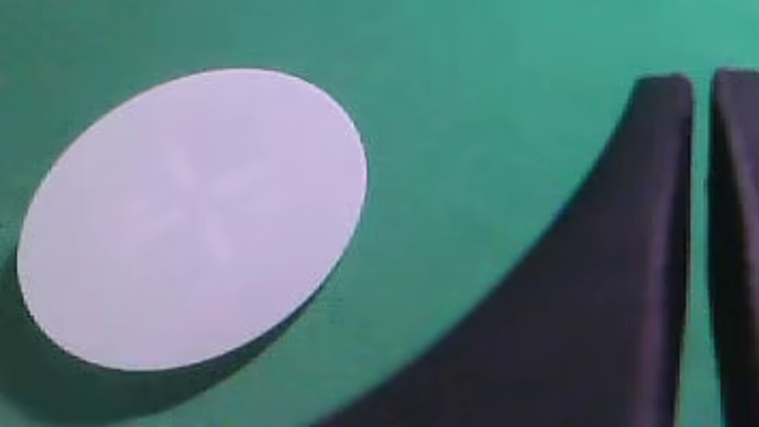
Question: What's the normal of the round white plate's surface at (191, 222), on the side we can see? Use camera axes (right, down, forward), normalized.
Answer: (-0.22, -0.48, -0.85)

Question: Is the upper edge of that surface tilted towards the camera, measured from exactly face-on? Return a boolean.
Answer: false

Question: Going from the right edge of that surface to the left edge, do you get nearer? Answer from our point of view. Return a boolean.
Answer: false

